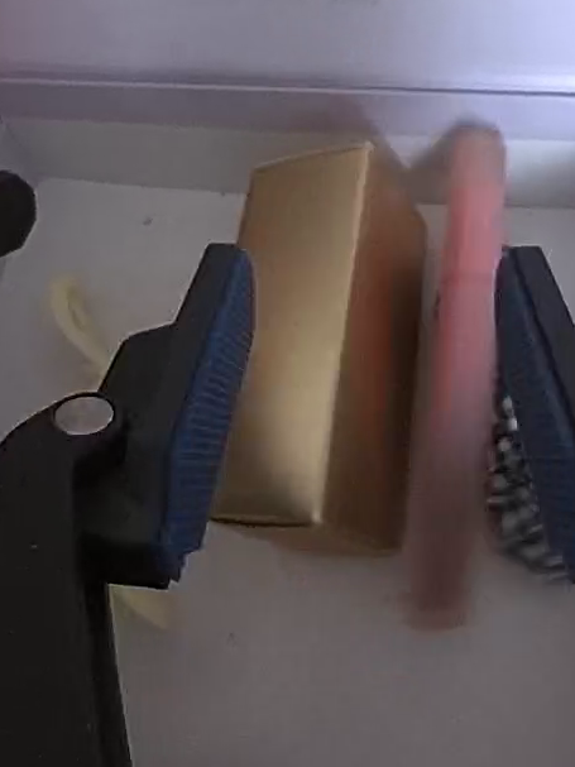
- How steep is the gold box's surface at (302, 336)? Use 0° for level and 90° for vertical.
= 1 deg.
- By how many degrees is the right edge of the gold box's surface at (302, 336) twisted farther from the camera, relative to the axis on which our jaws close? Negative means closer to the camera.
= -6
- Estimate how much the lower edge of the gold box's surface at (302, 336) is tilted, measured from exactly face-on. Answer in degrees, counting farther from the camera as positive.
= -23
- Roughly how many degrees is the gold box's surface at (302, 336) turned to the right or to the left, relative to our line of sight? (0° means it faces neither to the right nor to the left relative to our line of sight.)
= Left by 11 deg.
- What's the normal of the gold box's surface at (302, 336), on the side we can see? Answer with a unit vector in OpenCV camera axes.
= [-0.20, -0.33, -0.92]
